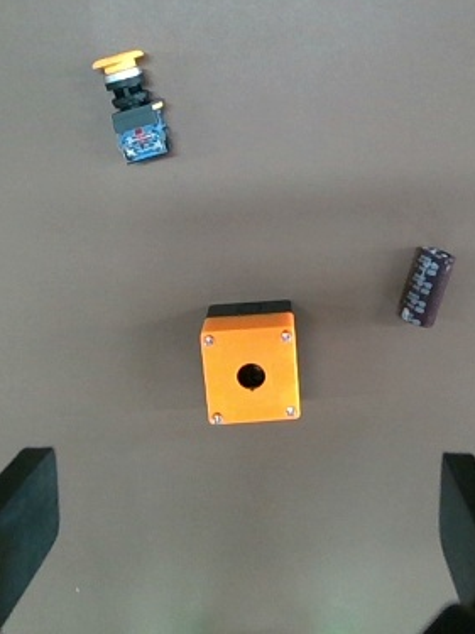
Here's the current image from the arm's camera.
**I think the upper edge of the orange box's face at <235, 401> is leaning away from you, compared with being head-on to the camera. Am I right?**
no

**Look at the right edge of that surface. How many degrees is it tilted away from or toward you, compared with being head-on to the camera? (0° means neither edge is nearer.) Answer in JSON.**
{"direction": "toward", "degrees": 4}

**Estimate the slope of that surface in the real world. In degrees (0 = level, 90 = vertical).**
2 deg

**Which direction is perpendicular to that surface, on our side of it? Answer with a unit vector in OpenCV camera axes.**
[-0.06, 0.34, -0.94]

